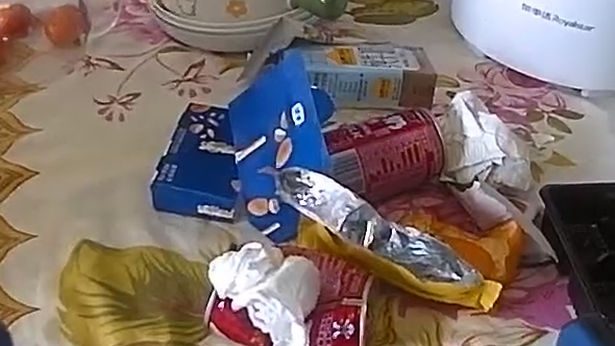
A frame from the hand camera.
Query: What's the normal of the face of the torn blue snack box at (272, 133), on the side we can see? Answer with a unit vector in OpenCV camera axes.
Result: x=-0.68, y=-0.20, z=-0.70
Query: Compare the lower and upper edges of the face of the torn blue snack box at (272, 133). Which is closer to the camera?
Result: lower
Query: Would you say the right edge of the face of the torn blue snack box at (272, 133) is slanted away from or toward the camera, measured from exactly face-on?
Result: toward
